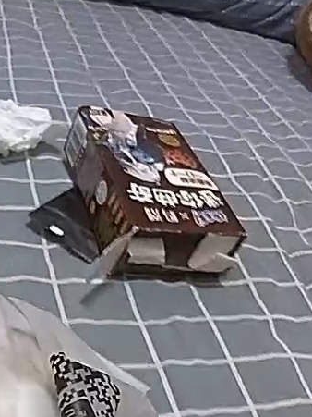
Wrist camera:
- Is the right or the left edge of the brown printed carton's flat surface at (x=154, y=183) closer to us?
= the left edge
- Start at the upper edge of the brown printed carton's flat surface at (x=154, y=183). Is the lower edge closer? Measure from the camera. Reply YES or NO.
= YES
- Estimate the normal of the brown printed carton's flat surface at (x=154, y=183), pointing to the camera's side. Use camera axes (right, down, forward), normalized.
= (0.33, -0.75, -0.58)
